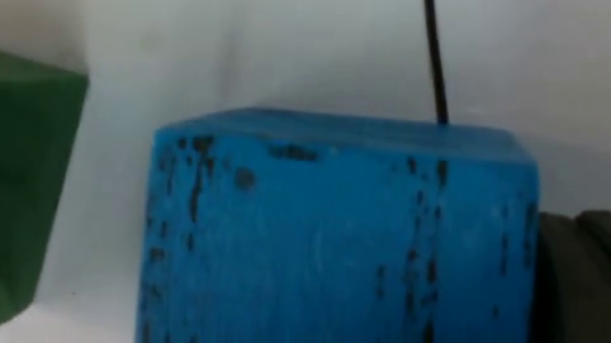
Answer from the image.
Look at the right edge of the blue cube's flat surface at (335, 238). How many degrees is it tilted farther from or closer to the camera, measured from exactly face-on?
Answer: Closer by 7 deg
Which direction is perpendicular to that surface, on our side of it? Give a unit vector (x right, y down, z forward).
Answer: [-0.15, 0.05, -0.99]
